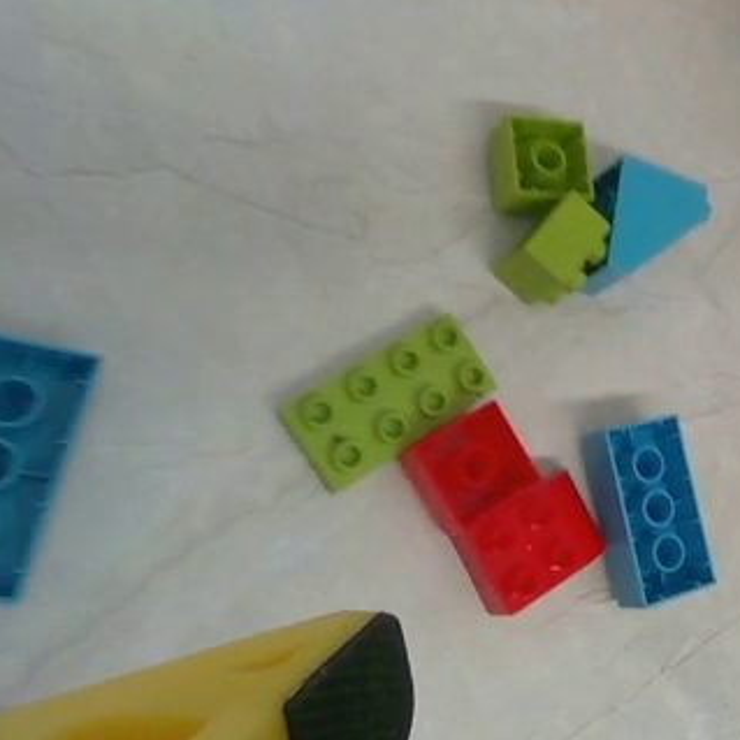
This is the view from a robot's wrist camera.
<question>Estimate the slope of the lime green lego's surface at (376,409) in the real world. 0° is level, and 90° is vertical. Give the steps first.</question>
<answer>Normal (right, down, forward): (0.24, -0.19, -0.95)
Up: (0.24, -0.20, -0.95)
Result: 1°.</answer>
